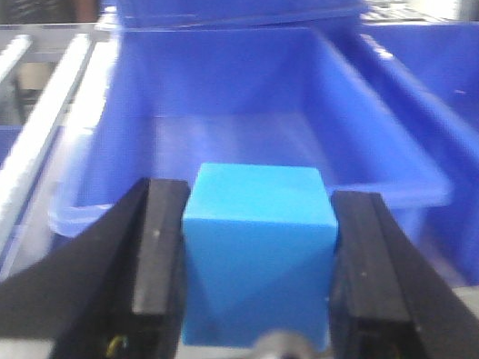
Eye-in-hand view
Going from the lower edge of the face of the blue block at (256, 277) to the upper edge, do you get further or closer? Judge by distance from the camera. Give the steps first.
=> Normal (right, down, forward): (-0.02, 0.52, -0.85)
Result: closer
